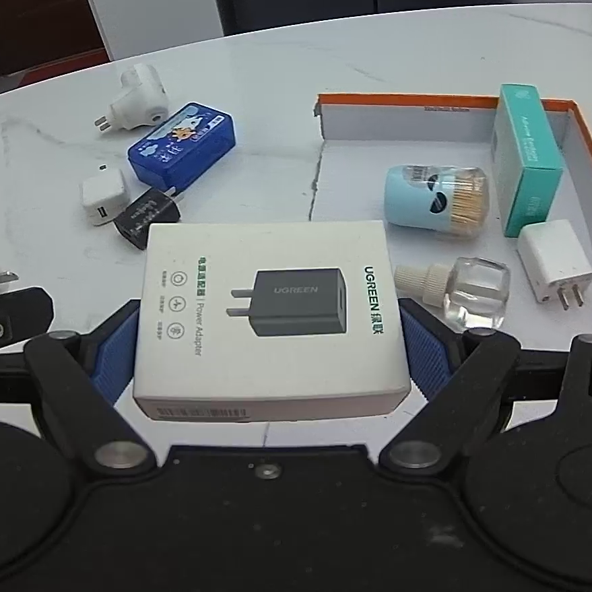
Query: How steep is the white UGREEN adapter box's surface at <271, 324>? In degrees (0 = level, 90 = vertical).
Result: 12 degrees
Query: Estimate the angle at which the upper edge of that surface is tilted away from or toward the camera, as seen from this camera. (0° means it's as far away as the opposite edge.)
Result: 26 degrees away from the camera
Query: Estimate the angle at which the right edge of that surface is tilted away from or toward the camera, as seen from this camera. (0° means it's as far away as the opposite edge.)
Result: 2 degrees away from the camera
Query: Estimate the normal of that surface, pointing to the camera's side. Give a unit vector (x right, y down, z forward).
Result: x=0.07, y=-0.48, z=-0.87
